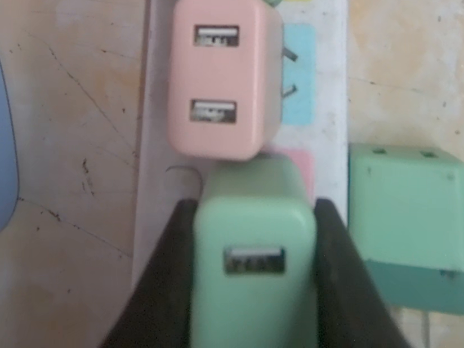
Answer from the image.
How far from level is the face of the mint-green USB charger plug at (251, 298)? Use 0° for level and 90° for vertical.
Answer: 10 degrees.
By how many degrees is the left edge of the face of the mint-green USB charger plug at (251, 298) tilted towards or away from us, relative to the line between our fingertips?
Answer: Away by 1 degree.
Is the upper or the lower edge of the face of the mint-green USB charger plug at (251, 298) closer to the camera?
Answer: Upper.
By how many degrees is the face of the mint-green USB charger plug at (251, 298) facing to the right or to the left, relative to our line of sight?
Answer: Left by 1 degree.
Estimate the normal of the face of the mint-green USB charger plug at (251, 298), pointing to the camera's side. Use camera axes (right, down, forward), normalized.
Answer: x=-0.06, y=0.30, z=-0.95
